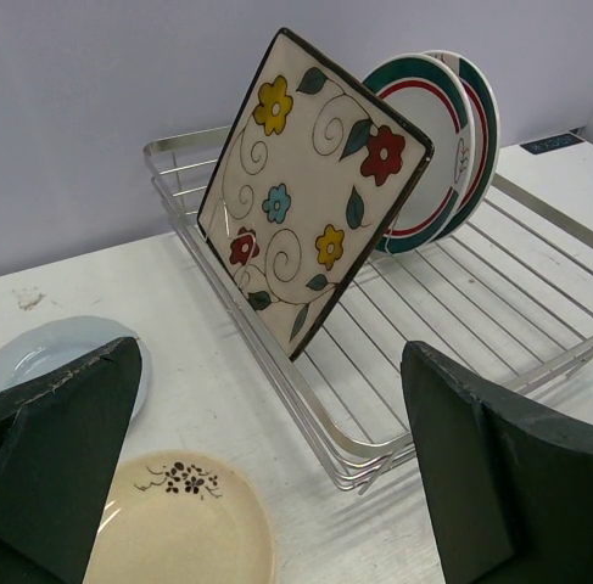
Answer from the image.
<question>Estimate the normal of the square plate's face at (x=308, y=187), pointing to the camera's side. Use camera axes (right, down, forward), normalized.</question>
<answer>x=-0.74, y=0.00, z=-0.67</answer>
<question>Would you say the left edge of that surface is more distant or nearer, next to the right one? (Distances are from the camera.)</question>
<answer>More distant.</answer>
